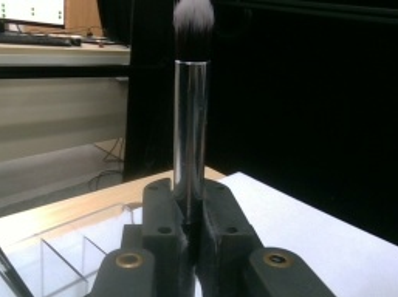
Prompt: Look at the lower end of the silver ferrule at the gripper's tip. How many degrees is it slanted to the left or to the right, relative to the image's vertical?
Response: to the left by 2°

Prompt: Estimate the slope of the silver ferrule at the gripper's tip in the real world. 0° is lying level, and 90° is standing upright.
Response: 75°

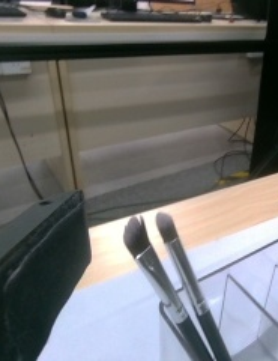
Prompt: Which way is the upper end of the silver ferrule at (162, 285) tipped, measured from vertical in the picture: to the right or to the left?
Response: to the left

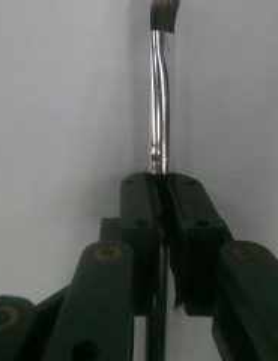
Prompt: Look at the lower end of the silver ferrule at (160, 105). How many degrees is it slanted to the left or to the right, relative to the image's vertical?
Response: to the left by 2°

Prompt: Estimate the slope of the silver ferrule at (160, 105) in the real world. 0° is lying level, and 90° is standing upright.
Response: 0°

